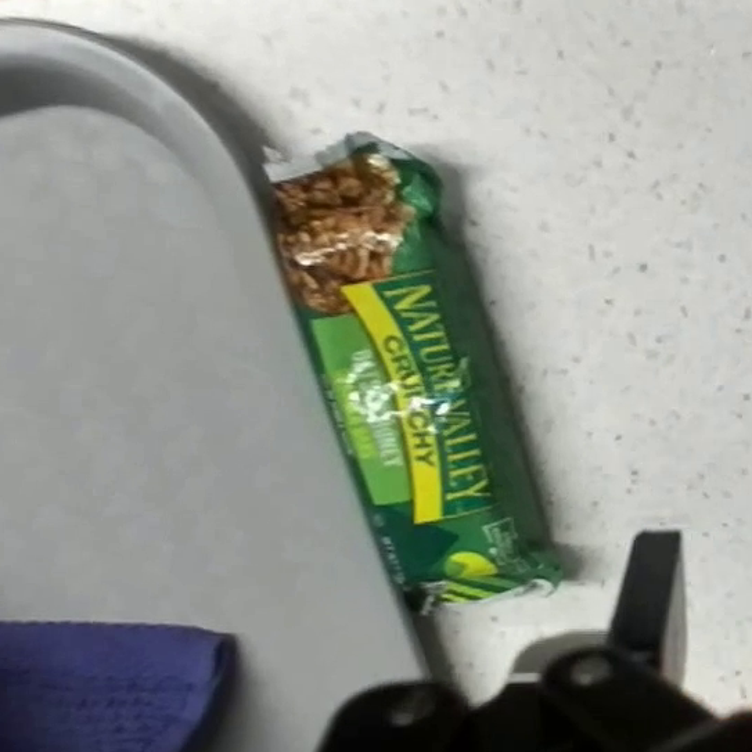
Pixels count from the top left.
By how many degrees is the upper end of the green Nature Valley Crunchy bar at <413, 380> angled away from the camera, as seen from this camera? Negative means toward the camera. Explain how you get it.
Ends: upper <340, 137>; lower <481, 606>
Axis, lower to upper (right, down, forward): x=-0.27, y=-0.96, z=-0.07
Result: -5

